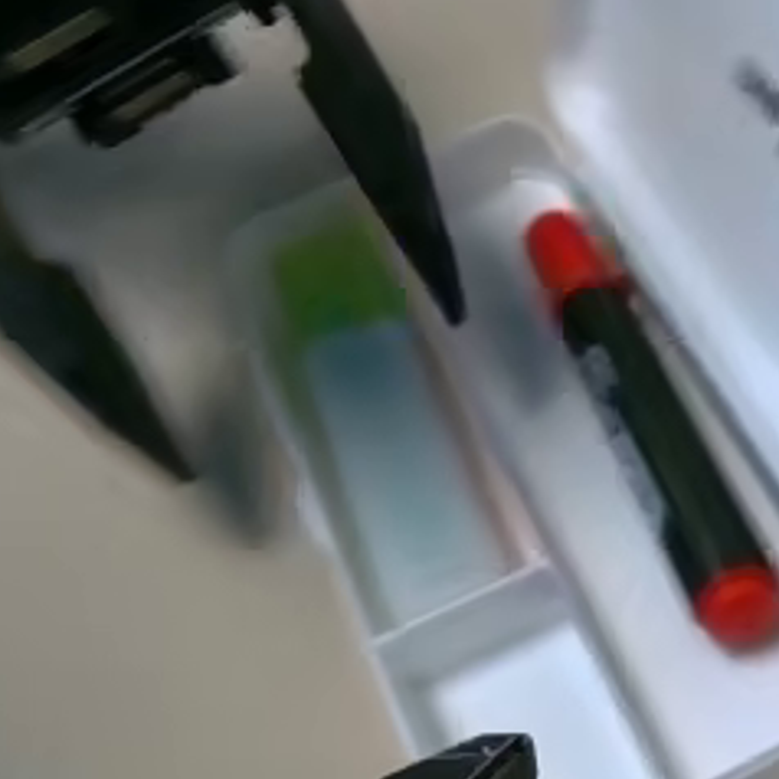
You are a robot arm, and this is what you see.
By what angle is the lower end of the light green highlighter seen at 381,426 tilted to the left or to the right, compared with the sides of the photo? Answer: 19 degrees to the right
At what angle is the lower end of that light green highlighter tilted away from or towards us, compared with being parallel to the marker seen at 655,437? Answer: 4 degrees away from us
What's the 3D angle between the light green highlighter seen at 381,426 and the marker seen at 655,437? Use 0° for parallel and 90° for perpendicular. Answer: 4 degrees
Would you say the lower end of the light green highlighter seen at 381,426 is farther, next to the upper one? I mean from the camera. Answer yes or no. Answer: no
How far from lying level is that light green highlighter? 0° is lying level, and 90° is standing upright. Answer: 4 degrees
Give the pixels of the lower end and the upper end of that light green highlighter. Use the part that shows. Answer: 445,613 and 311,224
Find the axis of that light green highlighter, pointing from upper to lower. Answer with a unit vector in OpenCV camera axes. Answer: [0.22, 0.68, -0.70]
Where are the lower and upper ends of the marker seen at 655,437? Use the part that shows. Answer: 757,644 and 546,213
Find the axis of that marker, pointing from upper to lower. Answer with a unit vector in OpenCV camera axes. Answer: [0.20, 0.64, -0.75]
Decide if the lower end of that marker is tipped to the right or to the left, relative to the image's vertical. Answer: to the right
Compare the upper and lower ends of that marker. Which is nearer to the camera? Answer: the lower end
